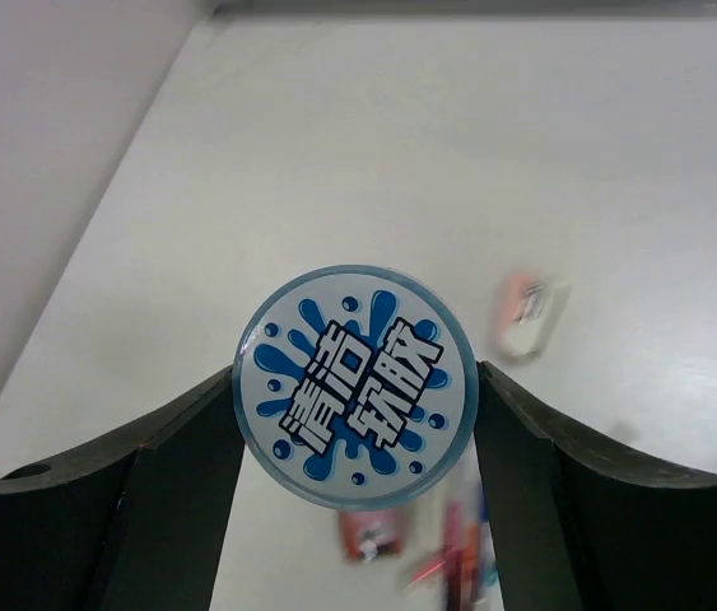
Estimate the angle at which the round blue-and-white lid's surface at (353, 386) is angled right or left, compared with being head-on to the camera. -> left by 8°
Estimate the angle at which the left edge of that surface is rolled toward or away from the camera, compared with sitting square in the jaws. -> away from the camera by 4°
